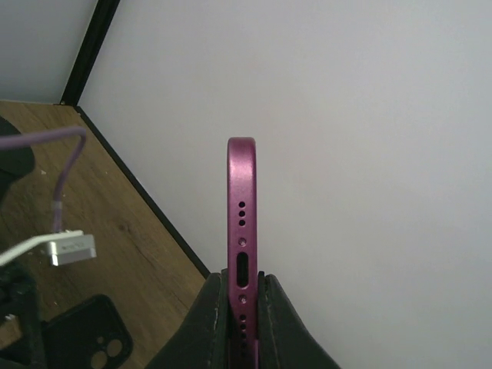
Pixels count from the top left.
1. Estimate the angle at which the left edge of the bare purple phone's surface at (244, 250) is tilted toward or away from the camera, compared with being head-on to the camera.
Toward the camera by 5 deg
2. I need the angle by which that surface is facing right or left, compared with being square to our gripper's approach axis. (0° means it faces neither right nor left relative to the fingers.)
Right by 6 deg
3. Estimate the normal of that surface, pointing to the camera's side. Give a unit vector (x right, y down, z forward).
[0.08, -0.07, -0.99]
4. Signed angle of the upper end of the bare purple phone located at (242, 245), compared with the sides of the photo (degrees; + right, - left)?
0
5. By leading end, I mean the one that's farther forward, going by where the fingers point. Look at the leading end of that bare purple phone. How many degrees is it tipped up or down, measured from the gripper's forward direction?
Up by 61 deg
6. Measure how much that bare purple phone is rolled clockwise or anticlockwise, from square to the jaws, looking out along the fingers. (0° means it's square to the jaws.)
Anticlockwise by 1 deg
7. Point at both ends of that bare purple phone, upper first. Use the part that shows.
(241, 137) and (243, 368)
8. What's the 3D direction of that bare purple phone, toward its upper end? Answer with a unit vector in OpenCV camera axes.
[-0.01, -1.00, 0.06]
